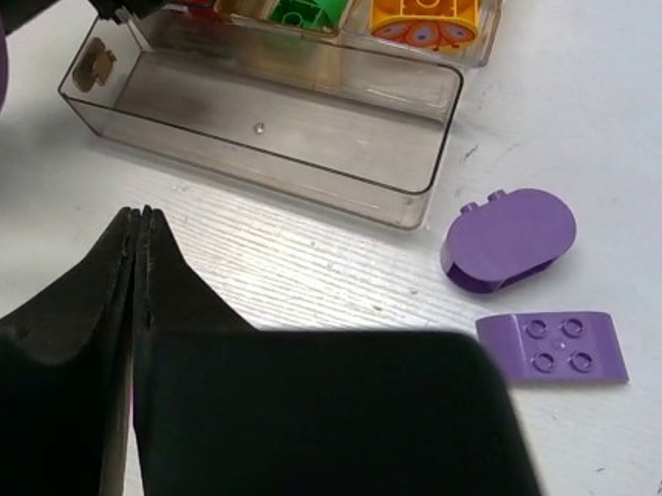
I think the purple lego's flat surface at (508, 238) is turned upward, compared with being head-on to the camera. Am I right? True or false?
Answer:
true
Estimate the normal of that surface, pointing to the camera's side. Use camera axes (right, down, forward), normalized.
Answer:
(-0.04, -0.26, -0.96)
